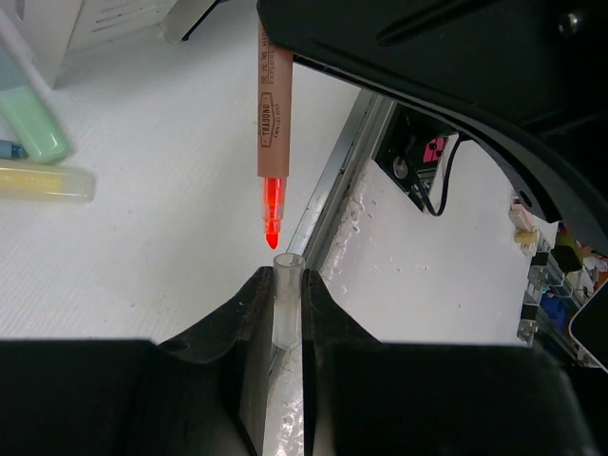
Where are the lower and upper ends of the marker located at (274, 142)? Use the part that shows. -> (274, 248) and (274, 23)
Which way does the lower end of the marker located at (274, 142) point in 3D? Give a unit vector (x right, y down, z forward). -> (-0.02, 0.94, 0.33)
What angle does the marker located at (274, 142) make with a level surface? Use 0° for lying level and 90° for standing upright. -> 17 deg
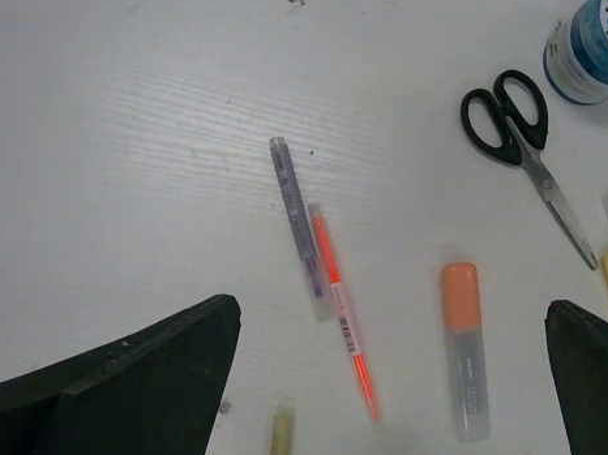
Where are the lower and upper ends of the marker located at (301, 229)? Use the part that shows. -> (325, 318) and (276, 137)
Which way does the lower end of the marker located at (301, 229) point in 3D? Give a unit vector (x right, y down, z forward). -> (0.26, 0.97, -0.05)
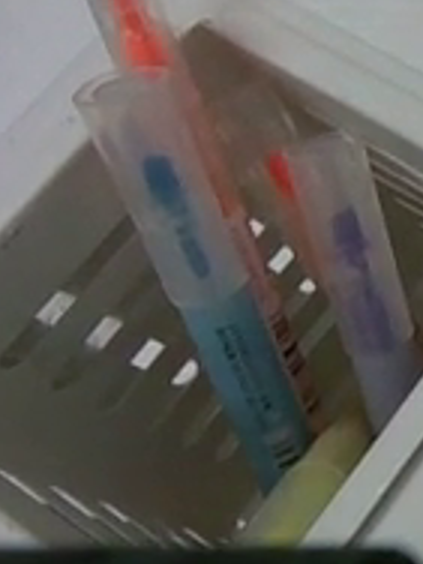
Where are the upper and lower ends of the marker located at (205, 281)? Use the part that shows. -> (114, 74) and (293, 479)
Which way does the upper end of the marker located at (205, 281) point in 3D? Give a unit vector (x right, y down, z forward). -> (-0.35, -0.86, -0.38)
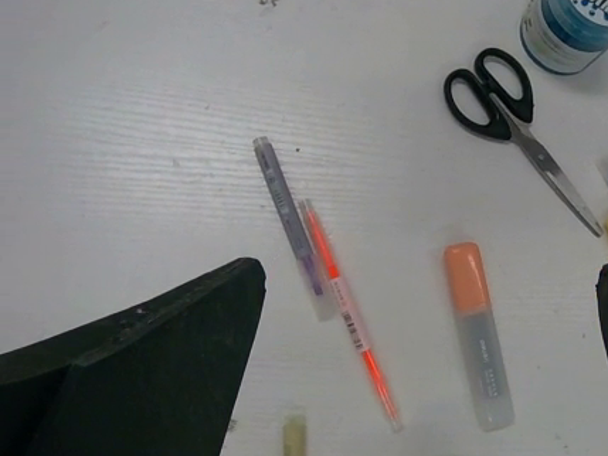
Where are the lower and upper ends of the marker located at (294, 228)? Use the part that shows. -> (329, 318) and (258, 137)
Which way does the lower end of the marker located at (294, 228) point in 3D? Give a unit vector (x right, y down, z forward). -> (0.35, 0.93, -0.11)
